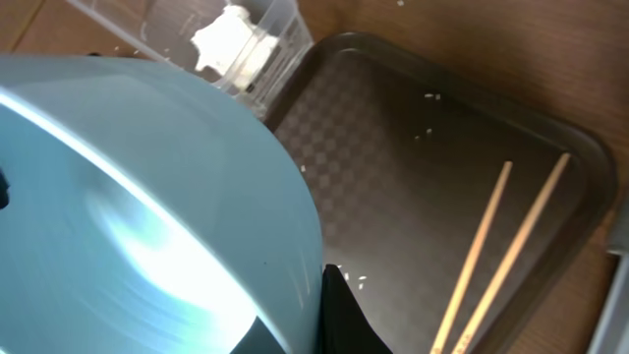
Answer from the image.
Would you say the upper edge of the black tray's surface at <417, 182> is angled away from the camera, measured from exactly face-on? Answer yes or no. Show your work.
Normal (right, down, forward): [-0.33, -0.20, -0.92]
Result: yes
